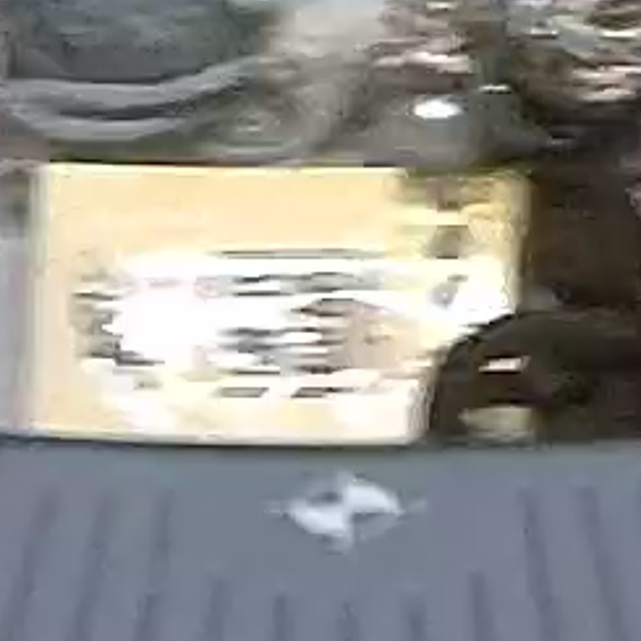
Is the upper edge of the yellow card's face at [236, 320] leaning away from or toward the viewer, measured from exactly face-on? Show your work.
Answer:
Normal (right, down, forward): (-0.02, -0.30, -0.95)
Result: away
